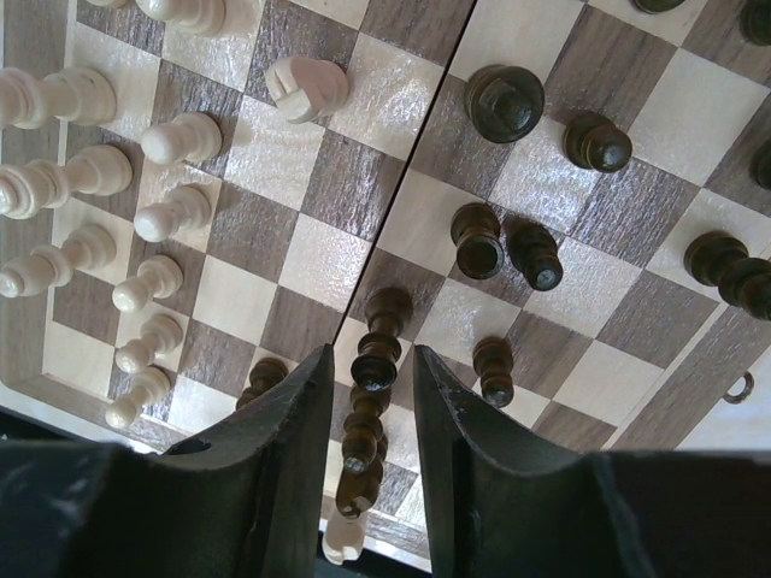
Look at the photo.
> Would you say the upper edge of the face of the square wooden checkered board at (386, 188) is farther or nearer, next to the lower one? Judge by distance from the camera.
Nearer.
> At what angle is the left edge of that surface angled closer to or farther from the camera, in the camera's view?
8 degrees farther.
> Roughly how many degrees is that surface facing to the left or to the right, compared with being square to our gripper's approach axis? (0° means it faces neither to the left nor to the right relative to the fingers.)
9 degrees left.
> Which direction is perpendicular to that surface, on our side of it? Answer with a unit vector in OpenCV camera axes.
[-0.14, 0.41, -0.90]
